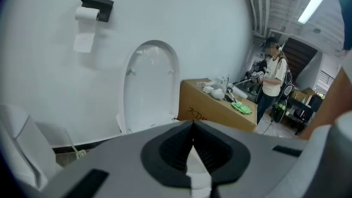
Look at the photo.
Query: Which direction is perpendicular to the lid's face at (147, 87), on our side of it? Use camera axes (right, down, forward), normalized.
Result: (0.71, 0.35, -0.61)
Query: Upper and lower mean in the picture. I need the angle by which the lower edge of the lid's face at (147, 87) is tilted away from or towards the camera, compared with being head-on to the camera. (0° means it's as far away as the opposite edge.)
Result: 19° away.
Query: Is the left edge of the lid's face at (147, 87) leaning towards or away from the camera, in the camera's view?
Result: Towards.
